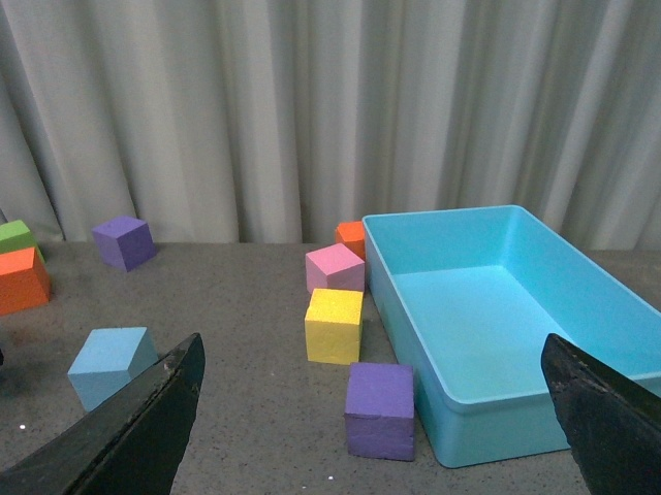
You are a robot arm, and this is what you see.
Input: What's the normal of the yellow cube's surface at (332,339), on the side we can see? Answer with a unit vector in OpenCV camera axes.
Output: [-0.15, 0.55, -0.82]
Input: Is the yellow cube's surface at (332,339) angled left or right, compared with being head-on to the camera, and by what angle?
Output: 12 deg left.
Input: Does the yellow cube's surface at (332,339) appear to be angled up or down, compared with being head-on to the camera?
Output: Down.
